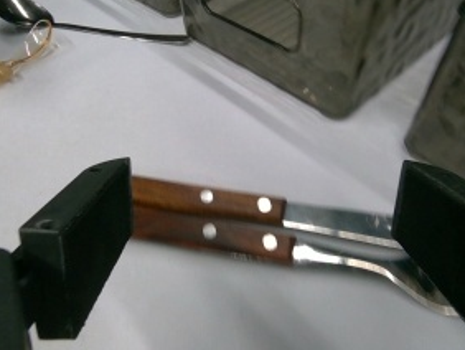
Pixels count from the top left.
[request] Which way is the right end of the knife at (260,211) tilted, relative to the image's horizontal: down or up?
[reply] down
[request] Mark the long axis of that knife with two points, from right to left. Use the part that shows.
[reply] (401,234) and (130,188)
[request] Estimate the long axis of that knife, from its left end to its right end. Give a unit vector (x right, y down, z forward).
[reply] x=0.98, y=0.16, z=-0.10
